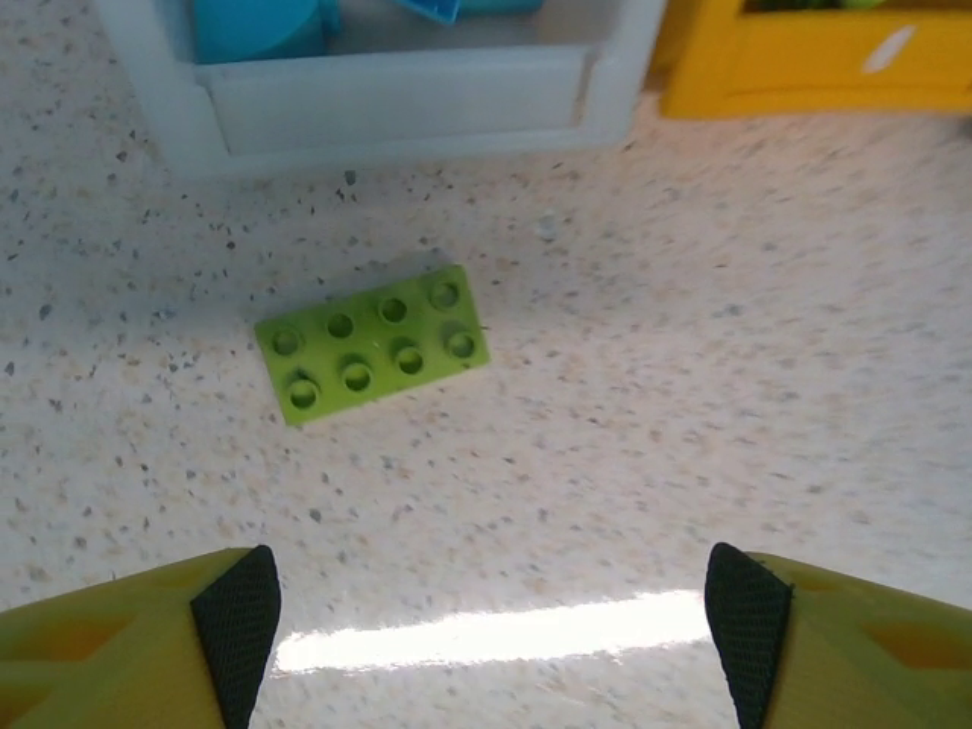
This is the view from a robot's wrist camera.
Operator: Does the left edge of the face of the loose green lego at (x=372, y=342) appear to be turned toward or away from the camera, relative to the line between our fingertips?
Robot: Toward the camera
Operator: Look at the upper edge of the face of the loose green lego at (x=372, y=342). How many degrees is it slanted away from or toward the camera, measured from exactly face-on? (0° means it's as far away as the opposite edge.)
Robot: 0°
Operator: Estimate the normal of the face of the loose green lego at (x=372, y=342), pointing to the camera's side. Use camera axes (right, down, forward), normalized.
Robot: (0.19, 0.04, -0.98)
